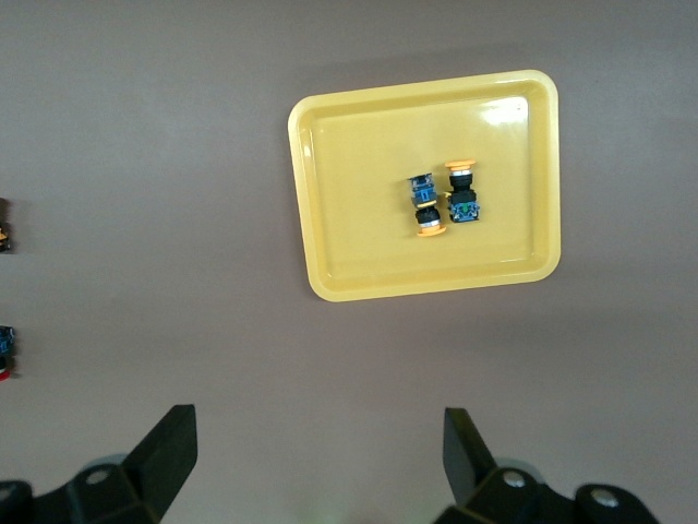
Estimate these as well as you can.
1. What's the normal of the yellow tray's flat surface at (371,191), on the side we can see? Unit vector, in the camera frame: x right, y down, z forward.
(-0.04, 0.20, -0.98)
